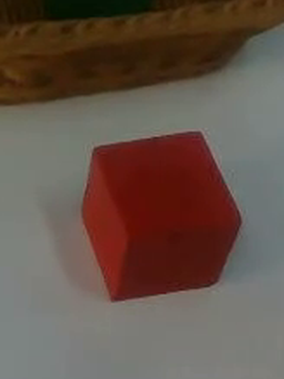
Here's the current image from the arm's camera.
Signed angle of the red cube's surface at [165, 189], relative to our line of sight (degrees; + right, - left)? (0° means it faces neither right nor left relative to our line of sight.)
13
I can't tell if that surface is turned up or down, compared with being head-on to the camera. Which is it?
Up.
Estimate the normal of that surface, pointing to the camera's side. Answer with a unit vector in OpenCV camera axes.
[0.16, -0.62, -0.77]
